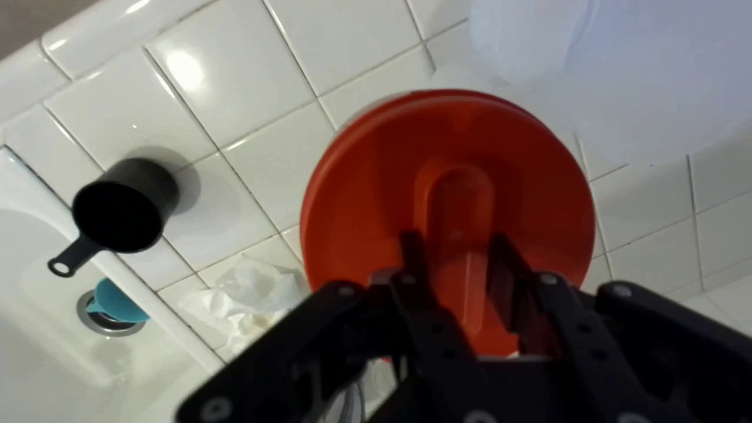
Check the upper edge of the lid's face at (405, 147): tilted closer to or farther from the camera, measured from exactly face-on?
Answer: closer
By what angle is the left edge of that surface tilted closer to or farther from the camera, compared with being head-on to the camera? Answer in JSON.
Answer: {"direction": "closer", "degrees": 6}
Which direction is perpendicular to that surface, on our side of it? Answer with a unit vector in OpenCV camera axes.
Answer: [0.04, 0.35, -0.93]
